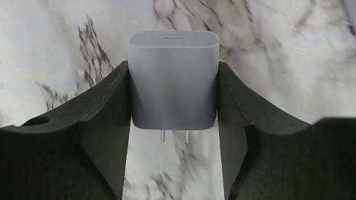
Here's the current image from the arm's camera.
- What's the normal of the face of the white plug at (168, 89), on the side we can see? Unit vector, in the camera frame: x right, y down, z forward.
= (-0.05, 0.50, -0.87)
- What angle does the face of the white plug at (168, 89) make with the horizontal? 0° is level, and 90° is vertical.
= 4 deg.
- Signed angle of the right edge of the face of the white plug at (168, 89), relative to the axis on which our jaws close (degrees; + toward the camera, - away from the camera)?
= 1
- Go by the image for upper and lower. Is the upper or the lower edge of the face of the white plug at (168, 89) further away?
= Lower.
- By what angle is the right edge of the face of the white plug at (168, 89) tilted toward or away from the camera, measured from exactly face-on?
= 6 deg toward.
